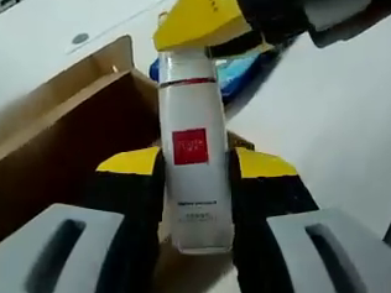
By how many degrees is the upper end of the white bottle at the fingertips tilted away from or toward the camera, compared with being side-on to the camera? 0 degrees
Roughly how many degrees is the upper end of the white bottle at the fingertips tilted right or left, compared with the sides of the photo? left by 5 degrees
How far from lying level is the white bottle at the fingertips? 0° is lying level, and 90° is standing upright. 31 degrees
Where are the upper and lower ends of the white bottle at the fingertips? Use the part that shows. (185, 49) and (204, 254)
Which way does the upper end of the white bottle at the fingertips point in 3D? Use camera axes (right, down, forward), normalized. (-0.09, -1.00, 0.02)
